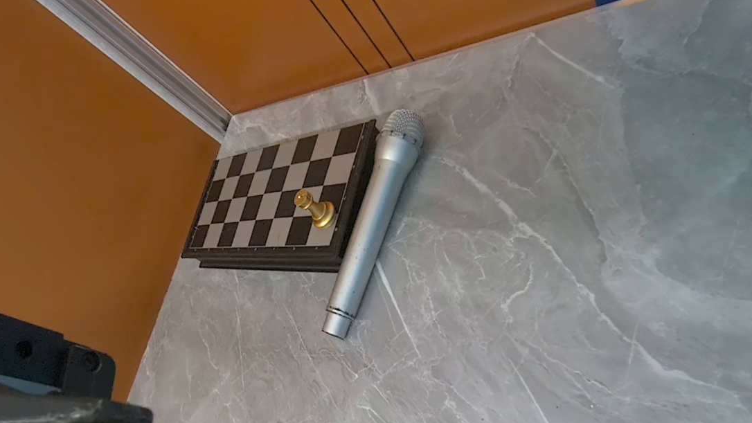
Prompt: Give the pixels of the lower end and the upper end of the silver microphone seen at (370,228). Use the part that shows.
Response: (333,336) and (410,110)

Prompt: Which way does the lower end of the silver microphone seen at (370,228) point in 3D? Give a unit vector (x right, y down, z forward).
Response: [-0.32, 0.91, -0.25]

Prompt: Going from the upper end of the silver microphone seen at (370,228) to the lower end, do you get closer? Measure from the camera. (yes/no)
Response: Yes.

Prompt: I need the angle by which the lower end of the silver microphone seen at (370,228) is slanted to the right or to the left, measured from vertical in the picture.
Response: To the left by 19 deg.

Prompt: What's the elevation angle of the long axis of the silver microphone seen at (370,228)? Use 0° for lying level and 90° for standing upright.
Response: 4 deg.

